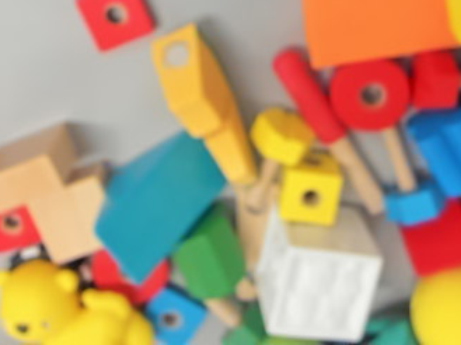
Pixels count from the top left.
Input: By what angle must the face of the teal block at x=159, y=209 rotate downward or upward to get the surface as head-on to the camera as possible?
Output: 0°
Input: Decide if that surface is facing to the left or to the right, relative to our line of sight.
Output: Right
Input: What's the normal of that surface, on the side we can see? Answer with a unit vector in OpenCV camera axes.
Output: [0.59, -0.05, -0.81]
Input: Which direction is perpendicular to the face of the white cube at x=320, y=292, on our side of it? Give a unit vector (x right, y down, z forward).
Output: [0.11, 0.50, -0.86]
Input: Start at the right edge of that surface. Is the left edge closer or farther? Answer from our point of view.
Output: Closer
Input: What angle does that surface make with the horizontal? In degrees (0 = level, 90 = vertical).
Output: 7°
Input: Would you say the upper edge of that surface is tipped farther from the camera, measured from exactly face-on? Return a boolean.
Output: False
